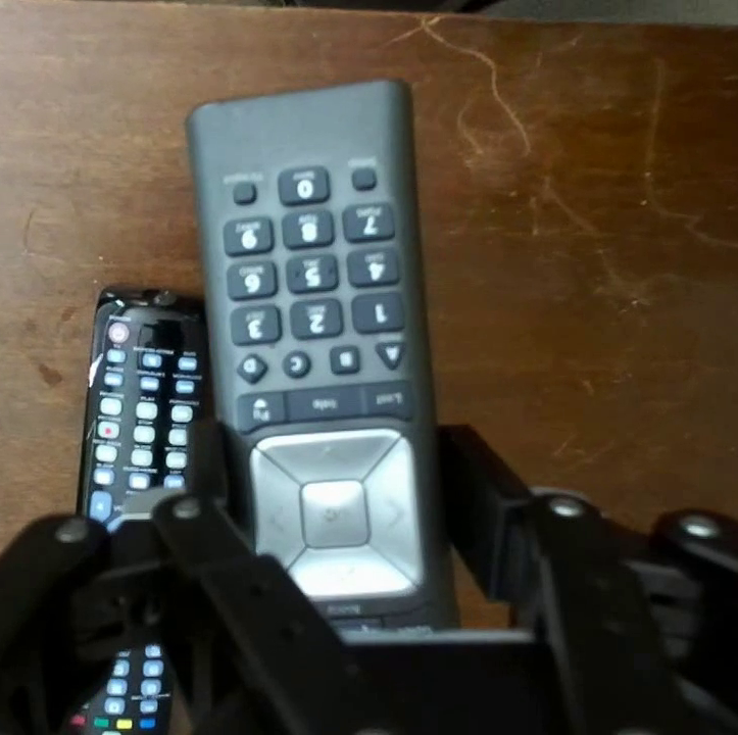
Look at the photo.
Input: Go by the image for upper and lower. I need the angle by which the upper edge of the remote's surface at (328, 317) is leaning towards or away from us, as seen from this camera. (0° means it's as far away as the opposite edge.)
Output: Away by 5 deg
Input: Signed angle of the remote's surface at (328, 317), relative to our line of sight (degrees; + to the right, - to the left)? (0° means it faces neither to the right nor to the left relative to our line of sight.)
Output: 5
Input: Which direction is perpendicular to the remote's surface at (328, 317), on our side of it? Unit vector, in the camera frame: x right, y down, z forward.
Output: [0.13, -0.03, -0.99]
